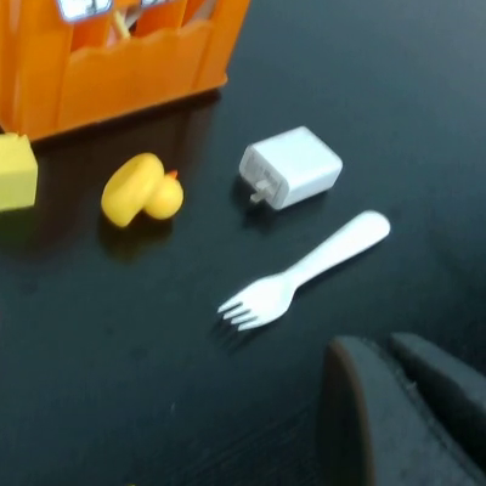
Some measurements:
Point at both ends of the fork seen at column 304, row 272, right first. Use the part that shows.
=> column 384, row 215 and column 228, row 326
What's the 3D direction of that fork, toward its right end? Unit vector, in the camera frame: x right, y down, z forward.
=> (0.66, -0.44, 0.62)
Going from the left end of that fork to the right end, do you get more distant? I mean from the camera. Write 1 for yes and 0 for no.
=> 1
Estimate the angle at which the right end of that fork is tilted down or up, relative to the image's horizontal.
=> up by 36 deg
